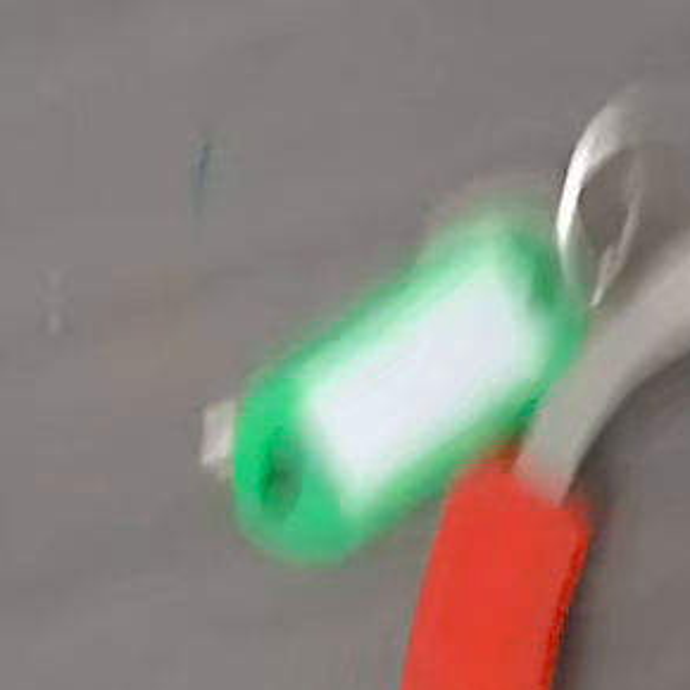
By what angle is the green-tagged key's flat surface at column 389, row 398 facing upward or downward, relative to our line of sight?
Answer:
10 deg up
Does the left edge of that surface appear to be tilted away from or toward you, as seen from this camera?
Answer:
away
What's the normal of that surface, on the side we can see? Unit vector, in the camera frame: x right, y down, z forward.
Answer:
[-0.41, -0.19, -0.89]
